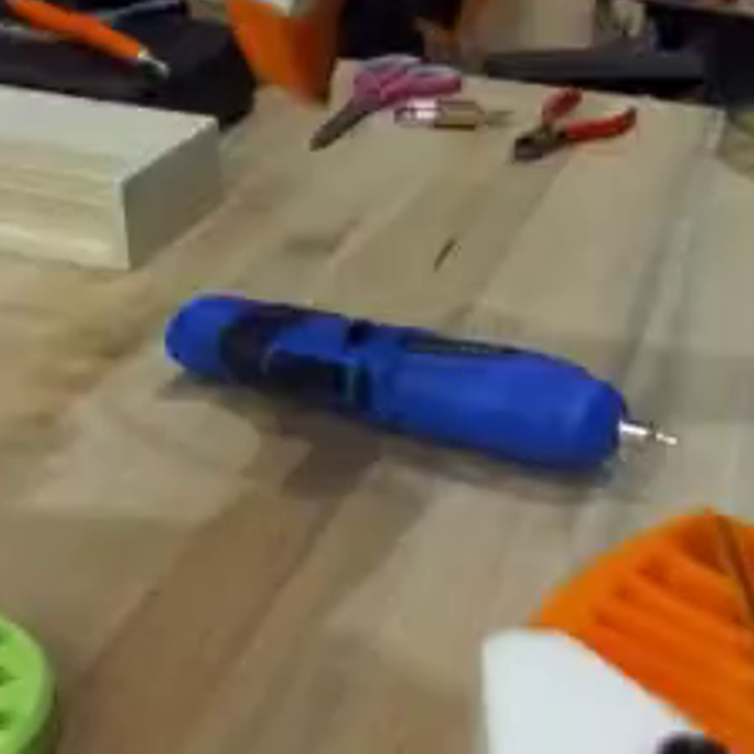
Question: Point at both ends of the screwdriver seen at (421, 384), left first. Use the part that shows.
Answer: (168, 326) and (671, 440)

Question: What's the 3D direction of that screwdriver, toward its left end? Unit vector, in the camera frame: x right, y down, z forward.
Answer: x=-0.90, y=-0.20, z=0.40

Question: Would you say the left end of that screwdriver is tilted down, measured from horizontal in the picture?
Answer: No

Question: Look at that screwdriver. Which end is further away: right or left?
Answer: The left end

